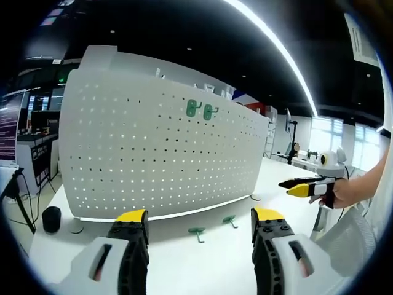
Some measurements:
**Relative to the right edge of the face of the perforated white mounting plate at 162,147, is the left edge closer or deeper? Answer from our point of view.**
Closer

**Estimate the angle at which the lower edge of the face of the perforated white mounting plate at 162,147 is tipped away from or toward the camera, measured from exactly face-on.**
12 degrees away from the camera

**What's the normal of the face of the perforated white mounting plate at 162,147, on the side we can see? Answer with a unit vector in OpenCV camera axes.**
x=0.51, y=0.20, z=-0.84

